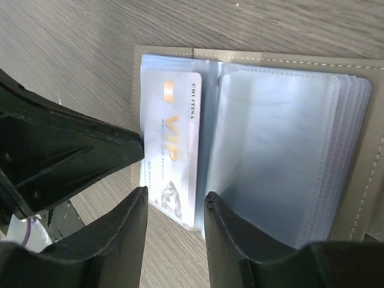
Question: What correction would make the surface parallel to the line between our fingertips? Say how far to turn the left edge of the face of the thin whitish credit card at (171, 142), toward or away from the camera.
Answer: Turn it 49 degrees toward the camera

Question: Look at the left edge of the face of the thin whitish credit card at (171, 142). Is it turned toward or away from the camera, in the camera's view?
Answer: Away

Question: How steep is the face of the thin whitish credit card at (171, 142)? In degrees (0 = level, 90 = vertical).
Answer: 2 degrees

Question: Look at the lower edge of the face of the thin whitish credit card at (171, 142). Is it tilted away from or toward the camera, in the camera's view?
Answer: Away

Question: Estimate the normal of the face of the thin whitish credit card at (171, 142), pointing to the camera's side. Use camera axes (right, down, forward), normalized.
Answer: x=-0.72, y=0.14, z=-0.68

